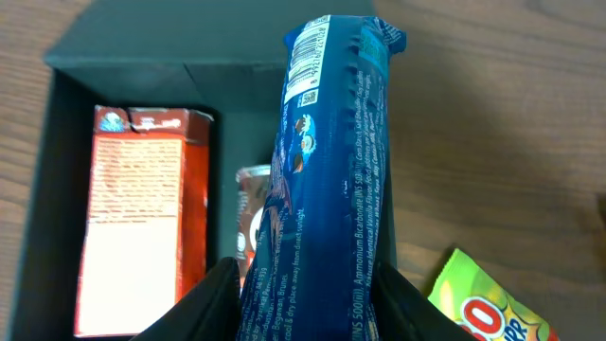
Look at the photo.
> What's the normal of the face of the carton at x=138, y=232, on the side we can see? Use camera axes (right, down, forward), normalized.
(0.14, -0.18, -0.97)
